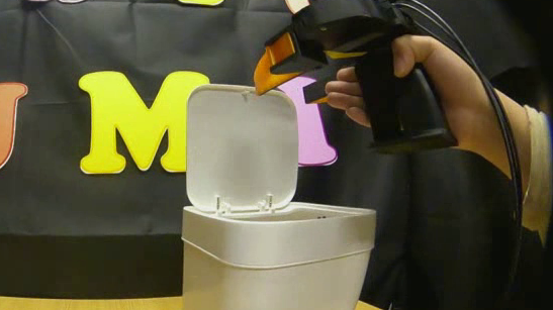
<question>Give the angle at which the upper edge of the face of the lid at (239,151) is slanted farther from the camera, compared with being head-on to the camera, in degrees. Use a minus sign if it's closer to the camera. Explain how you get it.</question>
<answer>Normal (right, down, forward): [0.54, -0.03, -0.84]
Result: 3</answer>
